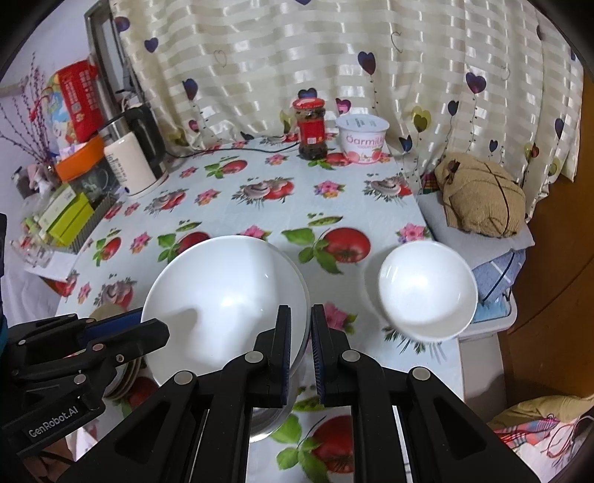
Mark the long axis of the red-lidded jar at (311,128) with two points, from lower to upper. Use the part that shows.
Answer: (313,159) and (309,97)
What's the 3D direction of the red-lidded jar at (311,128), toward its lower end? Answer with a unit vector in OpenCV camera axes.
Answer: (0.09, 0.65, 0.75)
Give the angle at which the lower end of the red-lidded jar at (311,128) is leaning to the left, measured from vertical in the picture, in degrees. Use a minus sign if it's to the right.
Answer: -4
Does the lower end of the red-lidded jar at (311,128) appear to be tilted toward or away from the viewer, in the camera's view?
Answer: Away
